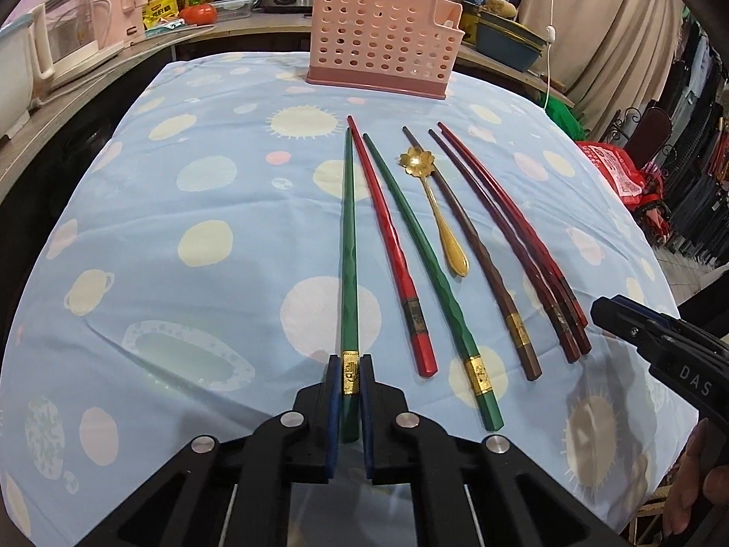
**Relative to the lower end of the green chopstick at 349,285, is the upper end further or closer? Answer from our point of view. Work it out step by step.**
Ends: upper 348,127; lower 350,442
Axis, lower to upper (right, down, forward): x=-0.03, y=-0.82, z=0.57
Result: Further

